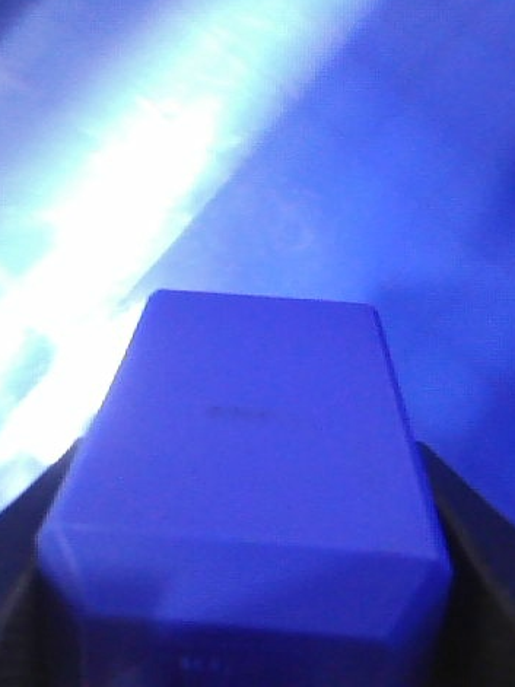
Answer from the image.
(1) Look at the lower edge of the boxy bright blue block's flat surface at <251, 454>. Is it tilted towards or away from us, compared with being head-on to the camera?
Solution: towards
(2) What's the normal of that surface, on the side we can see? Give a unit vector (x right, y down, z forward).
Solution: (0.06, -0.87, -0.48)
